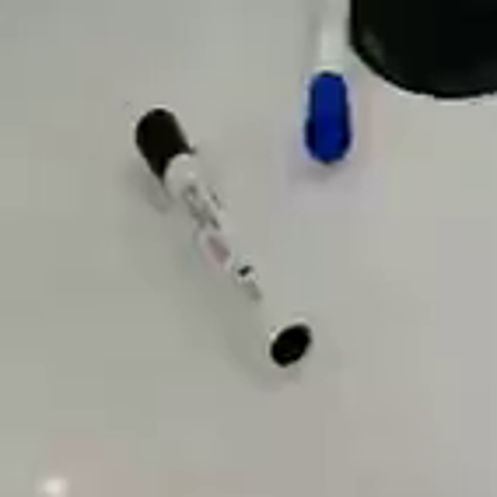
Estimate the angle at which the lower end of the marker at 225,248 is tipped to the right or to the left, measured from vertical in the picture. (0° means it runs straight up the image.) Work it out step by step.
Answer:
Ends: lower 293,363; upper 145,116
Result: 31 deg right
